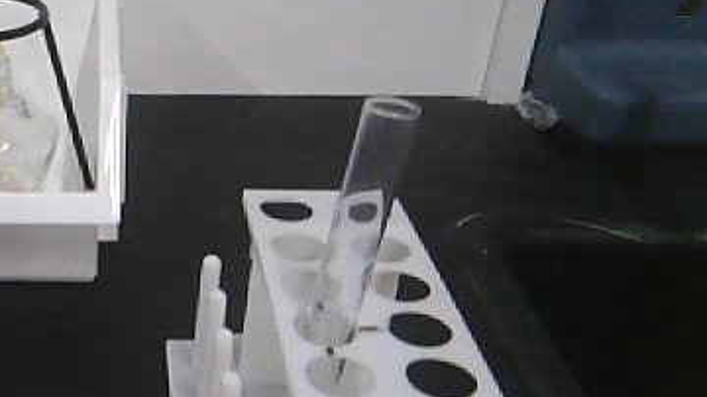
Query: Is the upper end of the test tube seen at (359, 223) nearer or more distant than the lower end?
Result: nearer
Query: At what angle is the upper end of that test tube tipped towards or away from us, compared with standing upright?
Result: towards by 2°
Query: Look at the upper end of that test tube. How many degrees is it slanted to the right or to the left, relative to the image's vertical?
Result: right by 16°
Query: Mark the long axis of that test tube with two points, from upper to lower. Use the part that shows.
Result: (395, 97) and (324, 346)
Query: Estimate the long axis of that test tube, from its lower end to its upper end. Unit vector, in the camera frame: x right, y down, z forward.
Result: [0.21, -0.83, -0.51]
